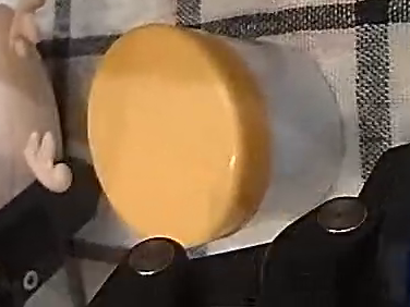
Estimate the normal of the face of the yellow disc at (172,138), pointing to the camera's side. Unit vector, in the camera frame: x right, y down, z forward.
[-0.62, 0.11, -0.78]
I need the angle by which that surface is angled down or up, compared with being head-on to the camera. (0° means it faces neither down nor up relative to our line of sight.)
down by 7 degrees
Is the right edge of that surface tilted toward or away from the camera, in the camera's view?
toward the camera
